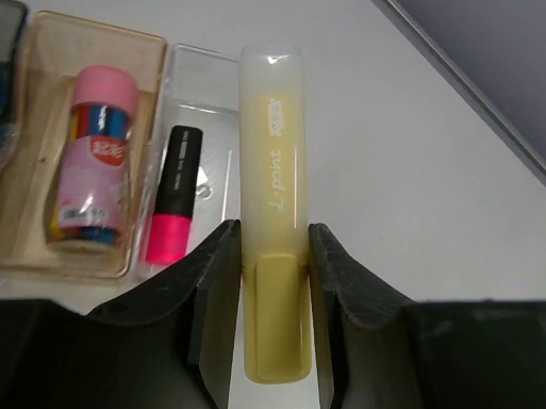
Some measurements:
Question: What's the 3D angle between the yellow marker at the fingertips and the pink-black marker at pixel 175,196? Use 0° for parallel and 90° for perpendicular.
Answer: 13 deg.

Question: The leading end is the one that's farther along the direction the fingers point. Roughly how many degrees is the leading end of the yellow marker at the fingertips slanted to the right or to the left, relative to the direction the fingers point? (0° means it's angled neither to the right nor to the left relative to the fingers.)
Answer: To the left by 1 deg.

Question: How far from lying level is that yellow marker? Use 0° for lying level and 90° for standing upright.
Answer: 10 deg.

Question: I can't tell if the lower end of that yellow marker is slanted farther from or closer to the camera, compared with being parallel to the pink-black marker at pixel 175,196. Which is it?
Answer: Farther from the camera.

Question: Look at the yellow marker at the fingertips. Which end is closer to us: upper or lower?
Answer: The lower end.

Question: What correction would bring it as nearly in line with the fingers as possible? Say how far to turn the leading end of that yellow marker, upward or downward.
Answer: Turn it downward by 29 deg.

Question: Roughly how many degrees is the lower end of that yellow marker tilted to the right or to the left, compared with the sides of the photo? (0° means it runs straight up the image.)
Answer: To the right by 1 deg.

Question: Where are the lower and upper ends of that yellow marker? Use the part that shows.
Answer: 277,382 and 271,44

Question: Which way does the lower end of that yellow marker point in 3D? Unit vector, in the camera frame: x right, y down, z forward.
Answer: (0.02, 0.99, -0.14)

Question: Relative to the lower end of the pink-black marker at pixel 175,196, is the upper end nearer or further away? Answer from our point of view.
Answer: Further away.

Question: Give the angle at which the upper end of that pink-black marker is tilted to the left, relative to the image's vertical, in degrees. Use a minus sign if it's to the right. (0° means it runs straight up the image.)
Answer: -10

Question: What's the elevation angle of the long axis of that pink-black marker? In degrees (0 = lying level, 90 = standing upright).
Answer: 1 deg.

